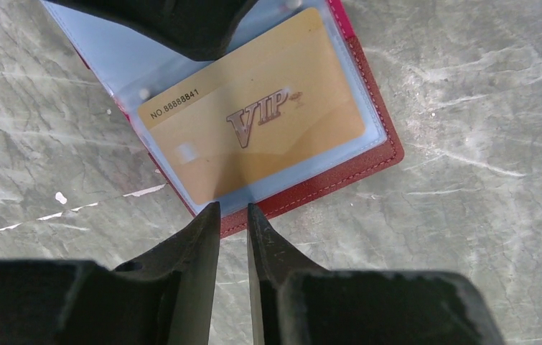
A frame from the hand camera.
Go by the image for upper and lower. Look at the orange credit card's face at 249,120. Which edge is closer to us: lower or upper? upper
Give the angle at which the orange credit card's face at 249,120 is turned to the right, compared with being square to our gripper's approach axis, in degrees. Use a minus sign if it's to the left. -6
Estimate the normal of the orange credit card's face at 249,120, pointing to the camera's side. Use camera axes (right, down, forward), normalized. [-0.02, 0.36, -0.93]
